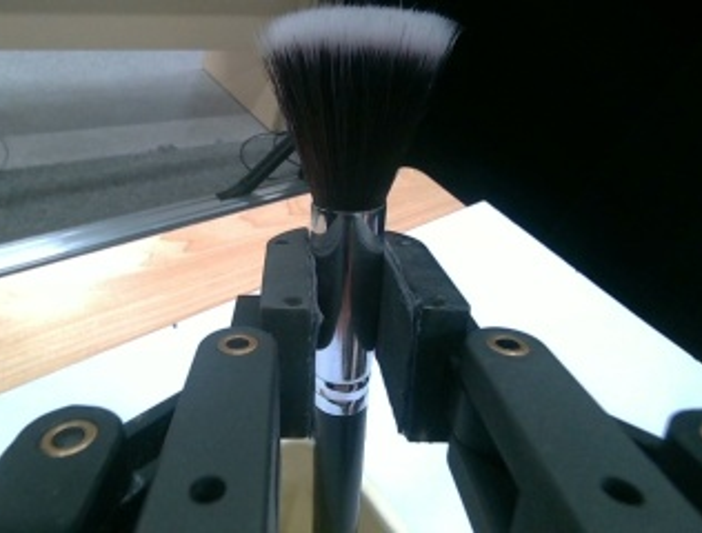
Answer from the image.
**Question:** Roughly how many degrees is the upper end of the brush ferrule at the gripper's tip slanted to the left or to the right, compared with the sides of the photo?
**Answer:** 3 deg to the right

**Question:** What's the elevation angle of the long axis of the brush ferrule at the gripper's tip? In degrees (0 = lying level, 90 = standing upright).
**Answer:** 66 deg

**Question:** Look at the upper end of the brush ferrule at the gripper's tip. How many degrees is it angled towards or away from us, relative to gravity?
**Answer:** 18 deg away from us

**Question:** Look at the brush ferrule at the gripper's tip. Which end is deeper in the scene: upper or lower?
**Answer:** The lower end

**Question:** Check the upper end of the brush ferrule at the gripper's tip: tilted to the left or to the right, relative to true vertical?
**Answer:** To the left

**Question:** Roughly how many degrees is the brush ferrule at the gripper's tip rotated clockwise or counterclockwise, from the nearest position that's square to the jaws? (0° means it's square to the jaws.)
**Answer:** 1 deg clockwise

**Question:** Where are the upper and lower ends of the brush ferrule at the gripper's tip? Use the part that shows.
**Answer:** (353, 206) and (342, 415)

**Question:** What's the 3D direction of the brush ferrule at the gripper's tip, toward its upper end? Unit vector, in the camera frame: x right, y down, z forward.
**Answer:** x=0.05, y=-0.95, z=-0.31

